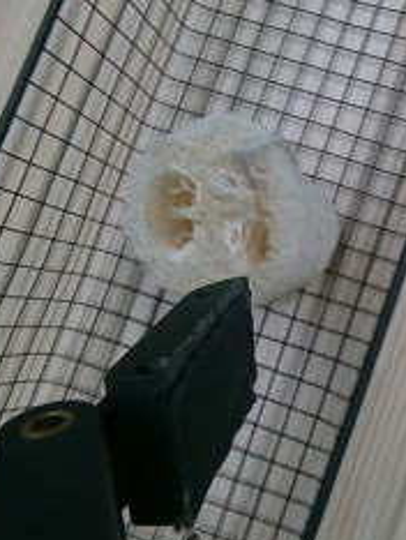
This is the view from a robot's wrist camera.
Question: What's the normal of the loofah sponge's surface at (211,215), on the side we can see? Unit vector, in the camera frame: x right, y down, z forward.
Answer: [-0.50, 0.18, -0.85]

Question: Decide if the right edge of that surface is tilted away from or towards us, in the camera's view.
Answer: Towards.

